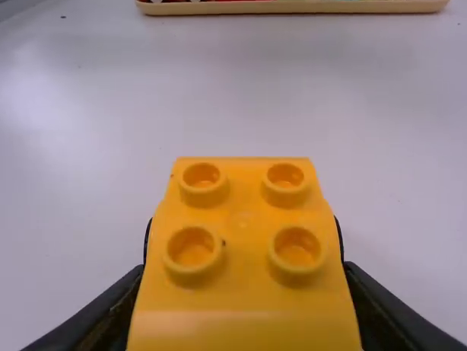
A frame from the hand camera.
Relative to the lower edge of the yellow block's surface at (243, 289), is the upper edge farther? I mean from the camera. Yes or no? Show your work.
Normal (right, down, forward): [0.04, -0.70, -0.71]
Result: Yes
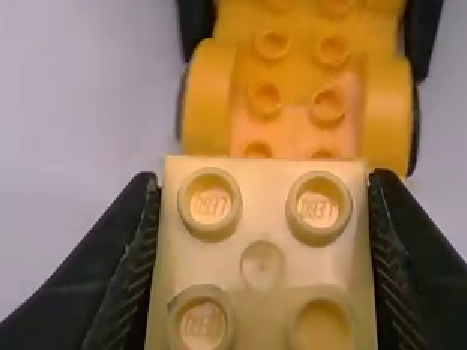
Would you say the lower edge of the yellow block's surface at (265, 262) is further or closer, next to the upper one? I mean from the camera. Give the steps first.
Normal (right, down, forward): [-0.05, -0.27, -0.96]
Result: Closer
